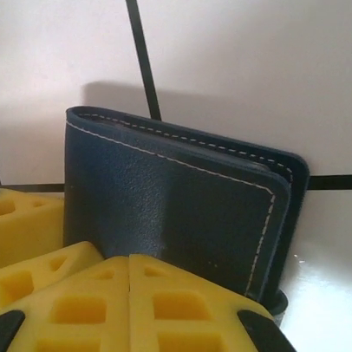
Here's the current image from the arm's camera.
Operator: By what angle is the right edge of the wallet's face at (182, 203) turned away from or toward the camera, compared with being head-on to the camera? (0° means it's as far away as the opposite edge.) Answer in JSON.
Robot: {"direction": "toward", "degrees": 28}
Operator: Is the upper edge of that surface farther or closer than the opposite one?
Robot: closer
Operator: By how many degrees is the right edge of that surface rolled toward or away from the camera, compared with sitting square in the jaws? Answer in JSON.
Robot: {"direction": "toward", "degrees": 35}
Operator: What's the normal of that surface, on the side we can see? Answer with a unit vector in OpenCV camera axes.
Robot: [-0.45, 0.24, -0.86]
